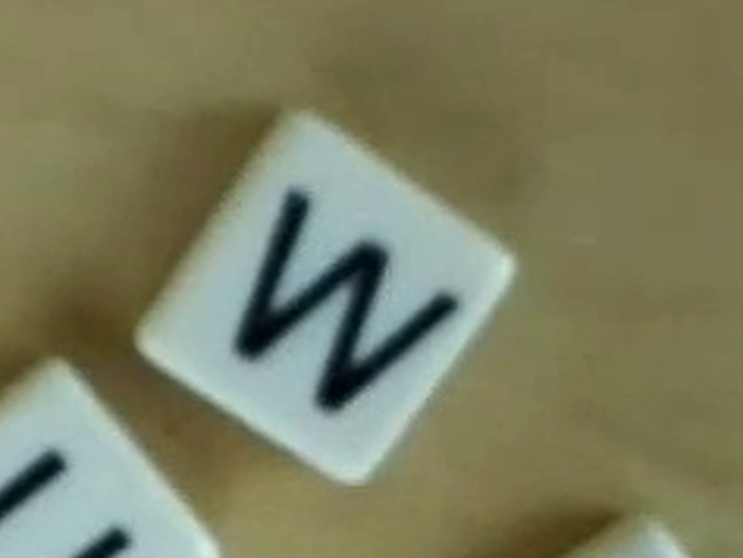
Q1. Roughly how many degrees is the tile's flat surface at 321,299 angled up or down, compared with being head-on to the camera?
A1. Down by 13 degrees

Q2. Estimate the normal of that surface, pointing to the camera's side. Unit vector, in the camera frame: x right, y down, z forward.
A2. x=0.15, y=0.22, z=-0.96

